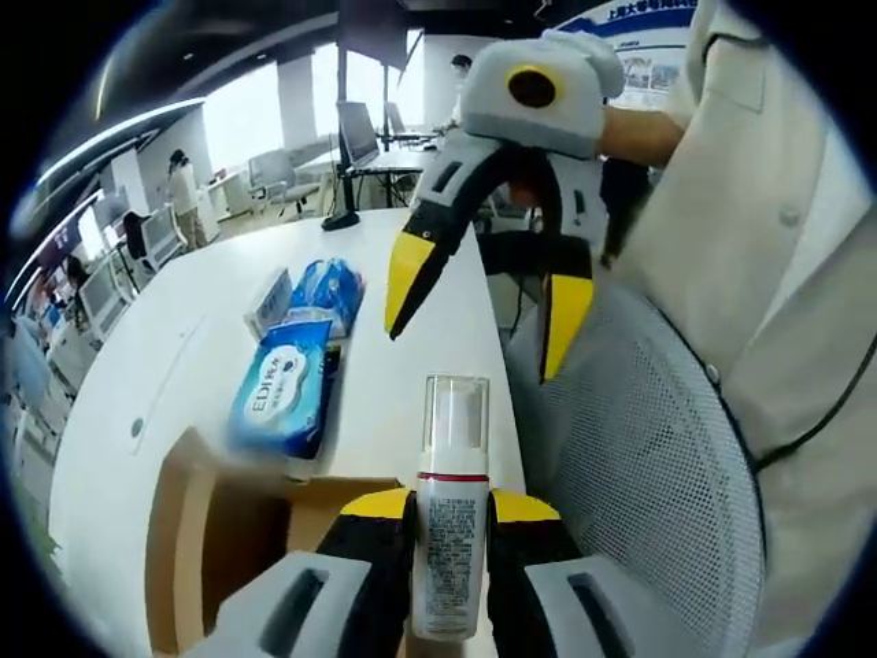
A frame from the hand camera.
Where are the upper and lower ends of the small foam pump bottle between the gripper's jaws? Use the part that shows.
[459, 376] and [443, 641]
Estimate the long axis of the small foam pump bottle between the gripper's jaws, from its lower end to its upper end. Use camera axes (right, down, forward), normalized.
[0.07, -0.87, 0.48]
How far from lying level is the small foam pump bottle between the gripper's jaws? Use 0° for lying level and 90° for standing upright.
19°
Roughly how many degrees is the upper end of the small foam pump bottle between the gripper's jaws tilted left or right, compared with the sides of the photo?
right by 3°
